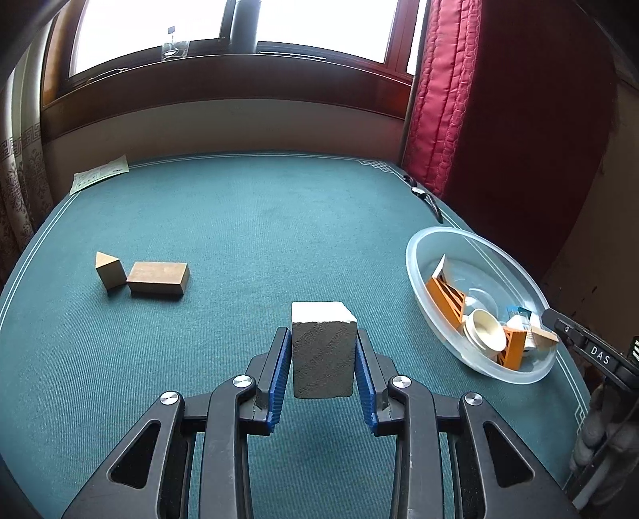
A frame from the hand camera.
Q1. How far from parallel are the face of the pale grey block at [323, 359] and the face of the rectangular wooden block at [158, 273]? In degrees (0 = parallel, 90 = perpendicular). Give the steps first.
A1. Normal (right, down, forward): [0.06, 0.05, -1.00]
Other normal: [0.16, -0.75, -0.64]
Result: 52 degrees

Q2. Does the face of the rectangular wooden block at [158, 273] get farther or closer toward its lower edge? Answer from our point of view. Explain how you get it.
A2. Normal (right, down, forward): [0.16, -0.75, -0.64]
Result: Closer

